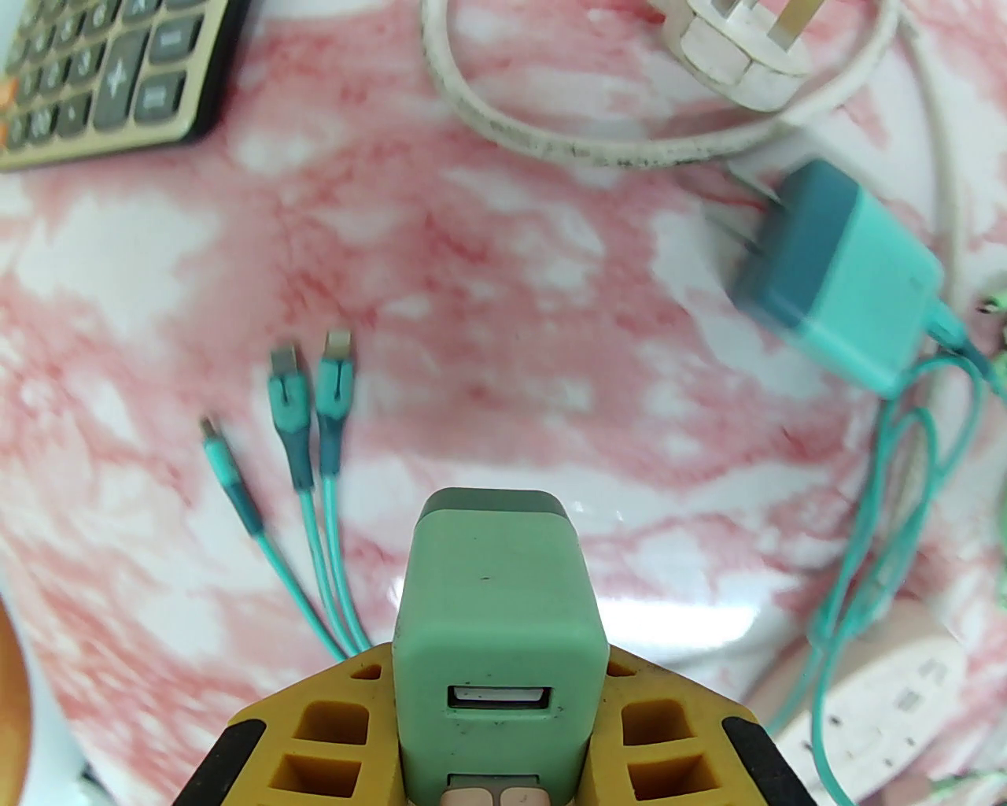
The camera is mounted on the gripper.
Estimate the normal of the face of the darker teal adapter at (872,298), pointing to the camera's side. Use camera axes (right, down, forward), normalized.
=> (-0.07, 0.22, -0.97)
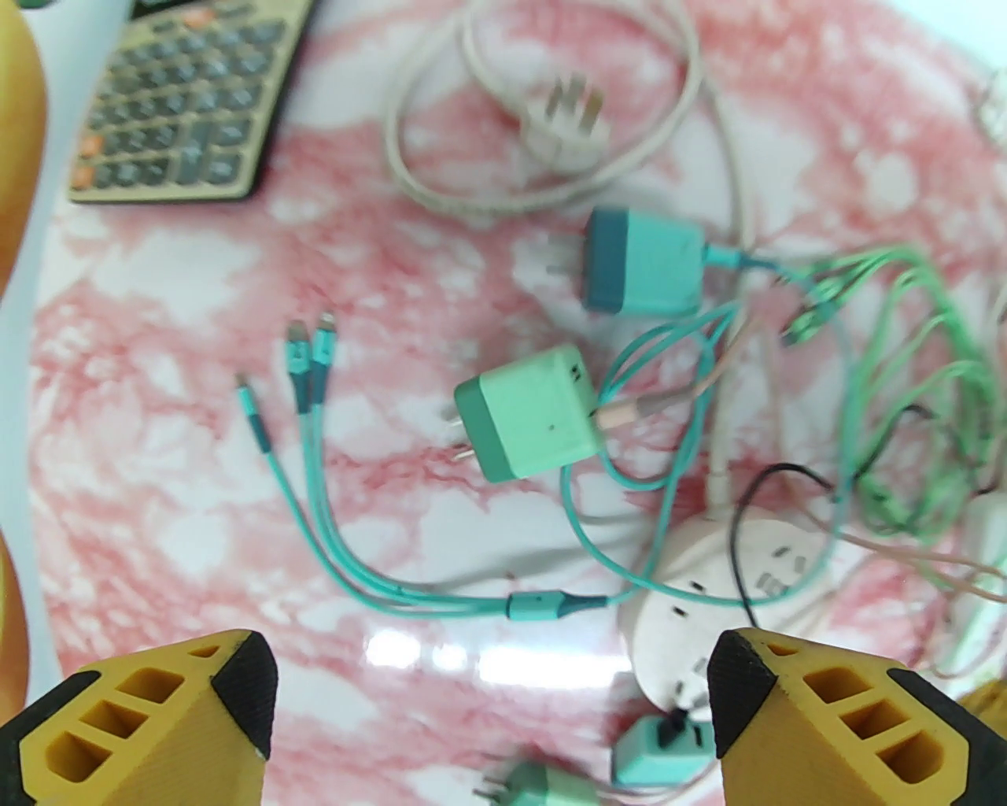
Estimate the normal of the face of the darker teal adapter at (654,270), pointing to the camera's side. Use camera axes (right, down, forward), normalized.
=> (0.01, 0.05, -1.00)
